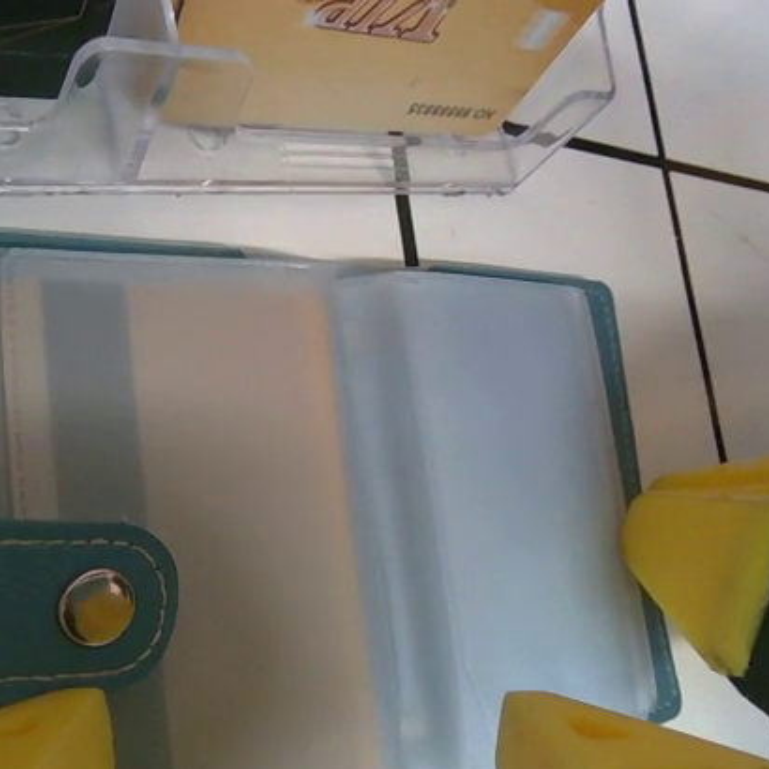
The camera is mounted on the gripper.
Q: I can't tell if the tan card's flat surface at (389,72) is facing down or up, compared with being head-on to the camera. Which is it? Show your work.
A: Normal (right, down, forward): (0.36, 0.89, -0.27)
Result: Down
